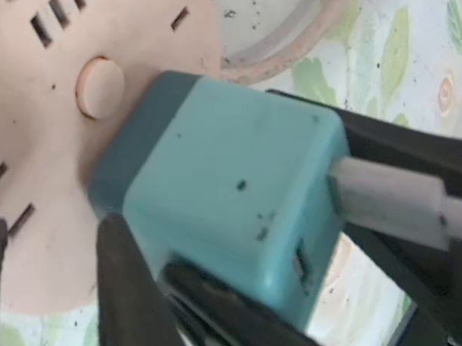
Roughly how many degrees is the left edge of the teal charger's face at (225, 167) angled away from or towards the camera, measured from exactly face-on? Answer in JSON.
{"direction": "away", "degrees": 13}
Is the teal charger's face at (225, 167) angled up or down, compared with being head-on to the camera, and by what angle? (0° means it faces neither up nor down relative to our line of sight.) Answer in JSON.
{"direction": "up", "degrees": 38}
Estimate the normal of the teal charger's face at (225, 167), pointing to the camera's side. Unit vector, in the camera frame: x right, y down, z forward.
x=-0.17, y=-0.59, z=-0.79
